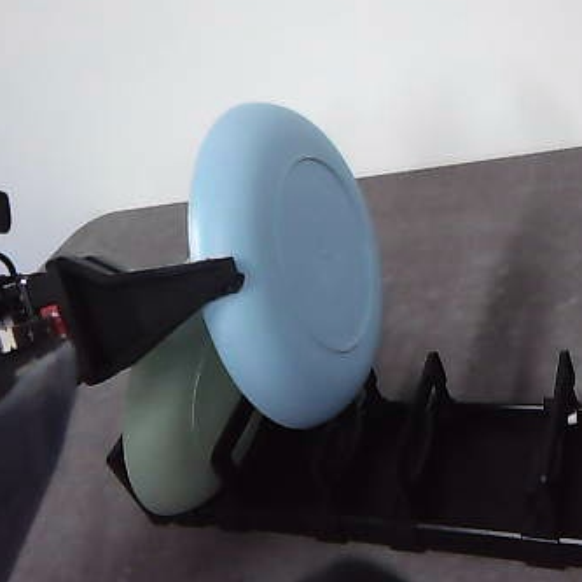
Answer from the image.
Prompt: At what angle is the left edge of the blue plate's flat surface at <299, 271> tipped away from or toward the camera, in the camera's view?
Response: Toward the camera by 59 degrees

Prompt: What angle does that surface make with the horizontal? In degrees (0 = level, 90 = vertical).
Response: 86 degrees

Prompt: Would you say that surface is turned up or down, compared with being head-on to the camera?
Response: Up

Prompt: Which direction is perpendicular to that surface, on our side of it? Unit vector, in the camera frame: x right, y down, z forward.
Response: (0.84, -0.16, -0.52)

